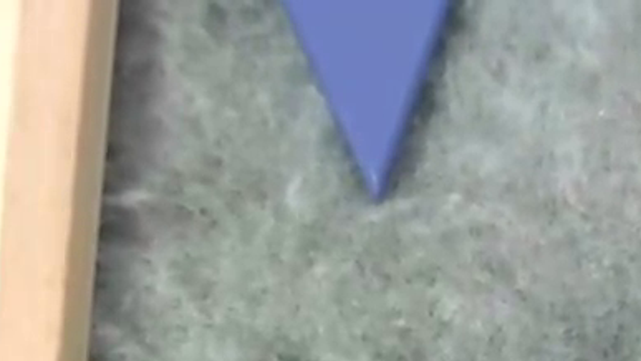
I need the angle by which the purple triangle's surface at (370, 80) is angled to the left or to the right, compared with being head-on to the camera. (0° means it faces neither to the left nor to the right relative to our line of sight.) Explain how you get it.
Normal (right, down, forward): [-0.08, -0.15, -0.99]
Result: 1 degree left
